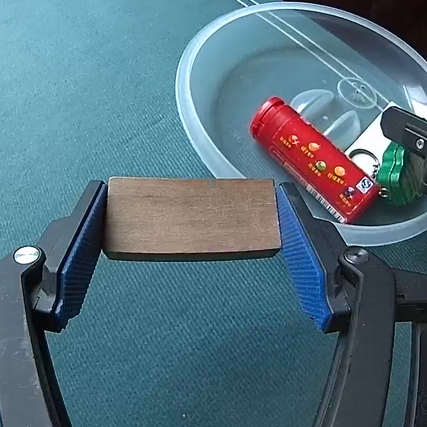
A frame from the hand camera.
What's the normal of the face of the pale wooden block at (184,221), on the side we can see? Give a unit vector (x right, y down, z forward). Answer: x=0.13, y=-0.30, z=-0.94
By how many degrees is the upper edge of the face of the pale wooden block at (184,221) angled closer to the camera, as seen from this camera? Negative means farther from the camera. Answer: -16
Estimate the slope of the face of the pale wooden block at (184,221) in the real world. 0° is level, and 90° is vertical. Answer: 7 degrees
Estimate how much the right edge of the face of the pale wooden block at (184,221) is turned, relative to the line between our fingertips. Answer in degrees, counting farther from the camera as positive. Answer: 3
